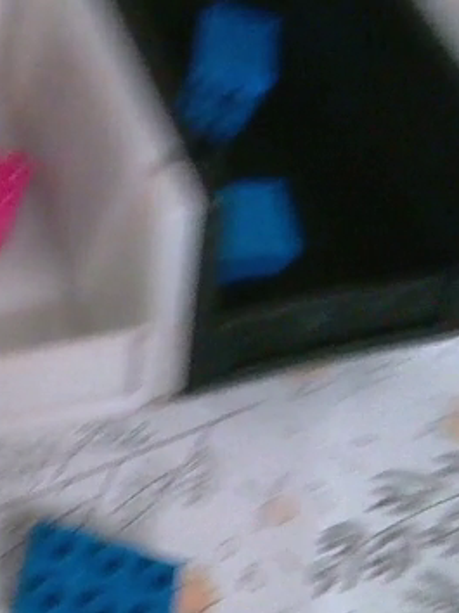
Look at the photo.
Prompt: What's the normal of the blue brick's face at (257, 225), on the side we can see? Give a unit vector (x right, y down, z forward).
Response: (0.46, -0.48, -0.75)

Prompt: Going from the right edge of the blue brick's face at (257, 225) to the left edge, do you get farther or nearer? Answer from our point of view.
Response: Nearer.

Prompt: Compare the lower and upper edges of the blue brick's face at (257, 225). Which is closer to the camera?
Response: Lower.

